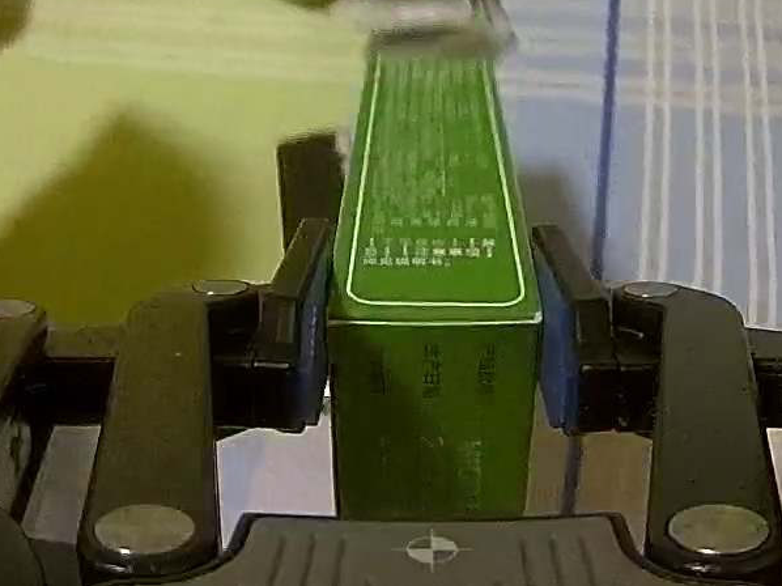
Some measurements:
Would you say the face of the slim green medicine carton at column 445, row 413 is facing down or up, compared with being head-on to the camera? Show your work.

Normal (right, down, forward): (-0.05, 0.56, -0.83)
Result: Down.

